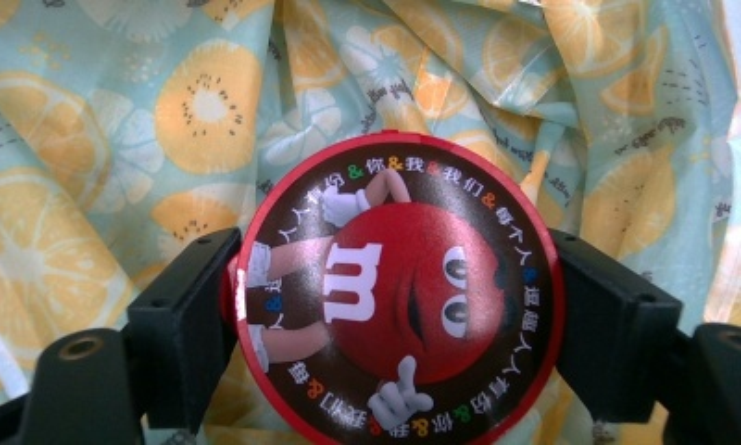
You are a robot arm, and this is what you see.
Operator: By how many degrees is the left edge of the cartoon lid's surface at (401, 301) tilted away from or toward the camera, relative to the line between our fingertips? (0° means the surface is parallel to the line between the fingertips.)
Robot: 0°.
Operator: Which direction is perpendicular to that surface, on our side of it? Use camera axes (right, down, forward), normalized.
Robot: [0.07, -0.07, -1.00]
